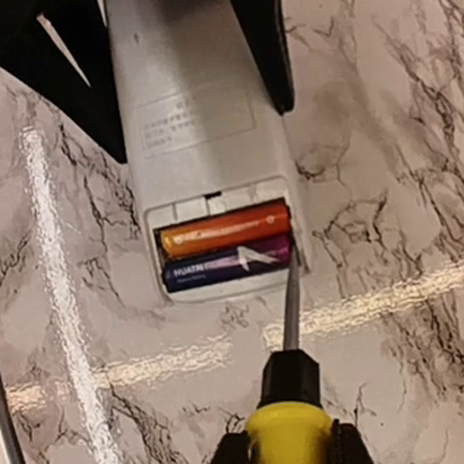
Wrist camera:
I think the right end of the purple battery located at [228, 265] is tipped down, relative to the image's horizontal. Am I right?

No.

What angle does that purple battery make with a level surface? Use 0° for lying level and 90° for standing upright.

12°.

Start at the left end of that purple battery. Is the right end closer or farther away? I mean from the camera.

Closer.

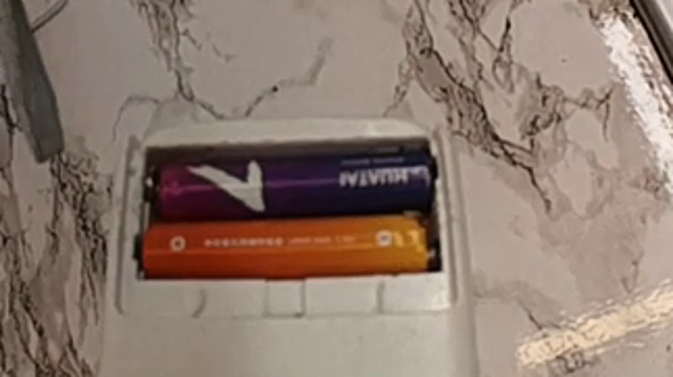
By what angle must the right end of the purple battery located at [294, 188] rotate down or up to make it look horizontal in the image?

Turn it 2° down.

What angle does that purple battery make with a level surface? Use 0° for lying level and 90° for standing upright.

15°.

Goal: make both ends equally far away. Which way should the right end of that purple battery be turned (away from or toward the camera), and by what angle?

Turn it 4° away from the camera.

